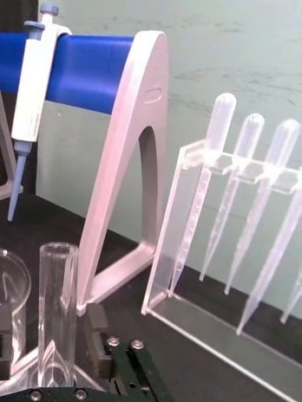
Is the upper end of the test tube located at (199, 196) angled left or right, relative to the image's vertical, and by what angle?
16° right
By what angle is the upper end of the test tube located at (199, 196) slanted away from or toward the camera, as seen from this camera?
25° toward
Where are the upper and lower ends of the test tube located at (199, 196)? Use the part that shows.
(228, 93) and (171, 291)
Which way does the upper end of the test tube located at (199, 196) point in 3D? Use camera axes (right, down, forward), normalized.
(0.18, -0.89, -0.42)
